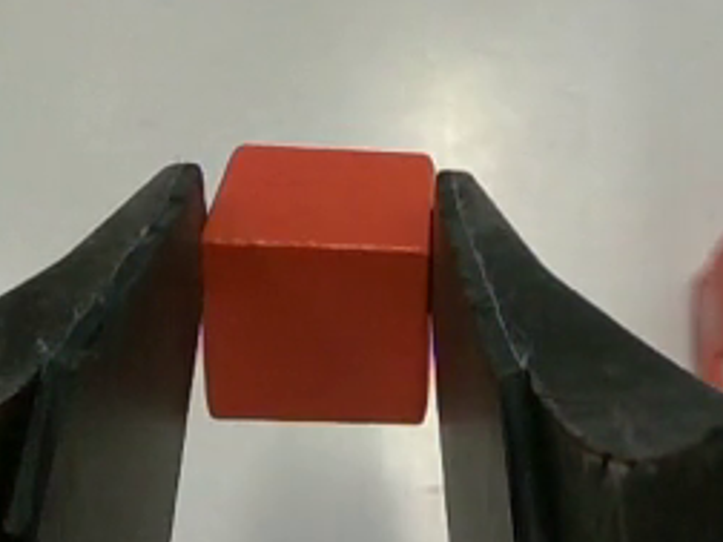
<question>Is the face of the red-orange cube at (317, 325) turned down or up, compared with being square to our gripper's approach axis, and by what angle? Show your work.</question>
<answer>Normal (right, down, forward): x=-0.05, y=0.49, z=-0.87
Fingers: x=0.01, y=-0.87, z=0.49
Result: up by 31 degrees</answer>
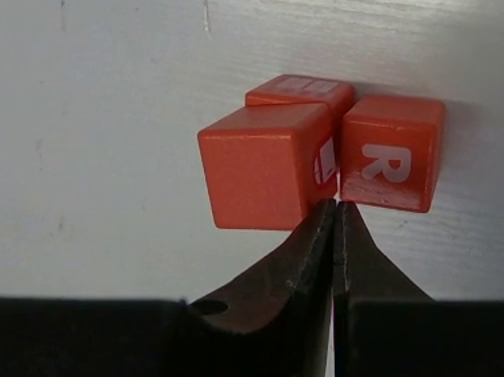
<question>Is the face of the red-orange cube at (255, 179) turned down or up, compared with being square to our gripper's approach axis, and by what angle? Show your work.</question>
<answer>Normal (right, down, forward): x=-0.42, y=0.36, z=-0.83
Fingers: x=0.13, y=-0.81, z=0.57
Result: up by 33 degrees</answer>
